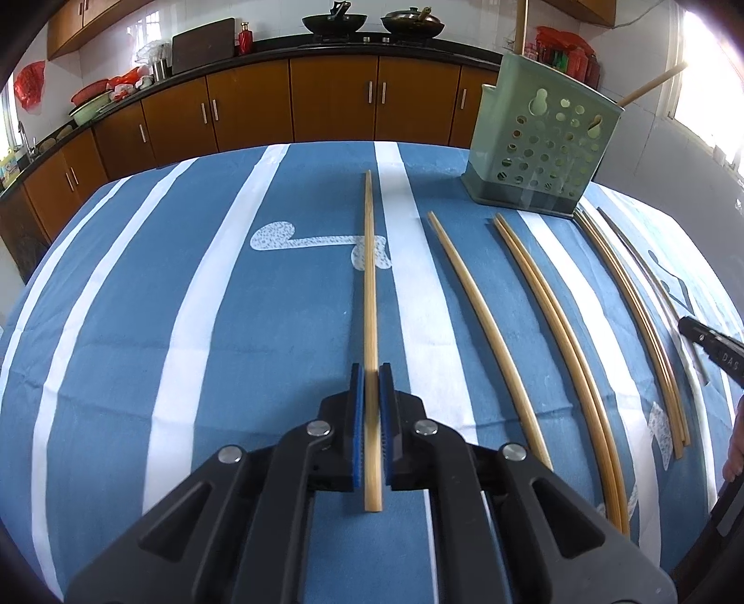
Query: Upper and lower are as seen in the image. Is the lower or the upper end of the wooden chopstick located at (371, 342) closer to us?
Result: Lower
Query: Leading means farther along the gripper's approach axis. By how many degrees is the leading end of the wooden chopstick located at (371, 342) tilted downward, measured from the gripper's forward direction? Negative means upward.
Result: -36
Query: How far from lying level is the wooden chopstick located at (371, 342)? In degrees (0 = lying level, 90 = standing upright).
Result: 1 degree
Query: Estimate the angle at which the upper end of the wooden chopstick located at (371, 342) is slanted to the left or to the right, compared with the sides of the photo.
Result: 1 degree left
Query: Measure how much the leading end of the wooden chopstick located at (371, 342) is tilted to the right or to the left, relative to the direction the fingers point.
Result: 1 degree left
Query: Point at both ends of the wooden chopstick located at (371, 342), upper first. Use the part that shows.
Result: (368, 170) and (373, 511)
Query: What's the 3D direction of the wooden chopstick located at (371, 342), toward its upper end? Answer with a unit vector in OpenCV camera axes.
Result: [-0.01, -0.77, 0.63]
